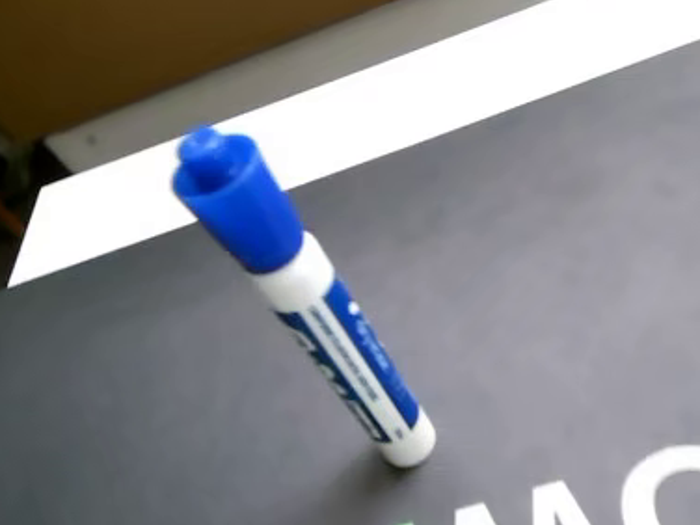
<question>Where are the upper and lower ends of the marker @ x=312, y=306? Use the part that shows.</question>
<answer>x=190, y=135 and x=422, y=460</answer>
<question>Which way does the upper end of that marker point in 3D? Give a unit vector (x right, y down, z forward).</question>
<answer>(-0.37, -0.65, -0.67)</answer>
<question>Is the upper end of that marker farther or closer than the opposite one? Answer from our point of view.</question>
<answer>Closer</answer>
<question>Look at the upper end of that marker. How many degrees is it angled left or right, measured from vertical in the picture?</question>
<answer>Left by 35°</answer>
